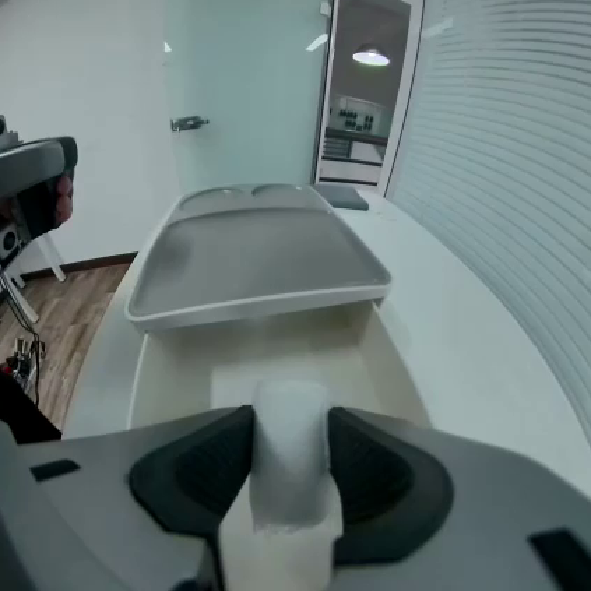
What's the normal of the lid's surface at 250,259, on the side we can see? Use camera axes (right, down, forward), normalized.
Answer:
x=0.06, y=-0.70, z=-0.71
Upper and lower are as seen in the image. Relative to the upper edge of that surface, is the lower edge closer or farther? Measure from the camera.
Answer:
closer
